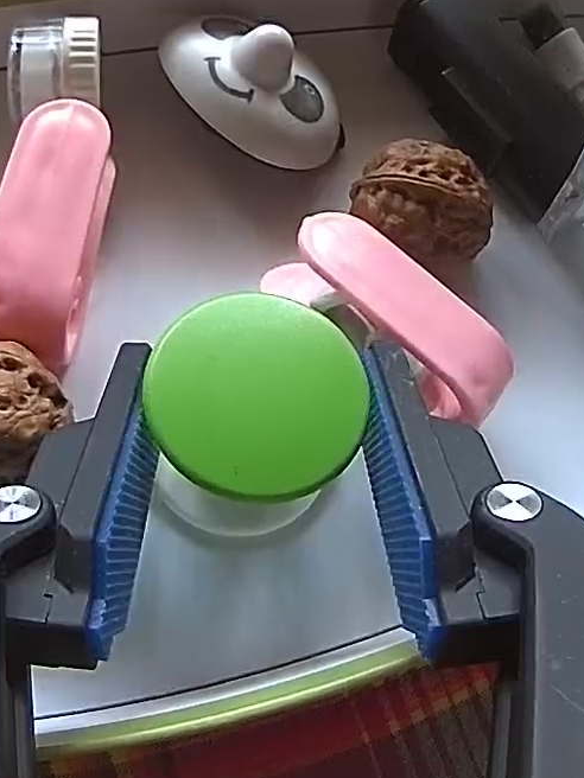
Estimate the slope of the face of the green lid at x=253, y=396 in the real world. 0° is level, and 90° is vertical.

2°

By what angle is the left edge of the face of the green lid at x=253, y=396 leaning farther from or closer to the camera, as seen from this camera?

closer to the camera by 7°

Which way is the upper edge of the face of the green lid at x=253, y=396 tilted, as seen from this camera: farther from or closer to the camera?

farther from the camera

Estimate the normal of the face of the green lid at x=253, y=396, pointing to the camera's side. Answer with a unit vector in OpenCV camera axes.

(0.15, -0.34, -0.93)

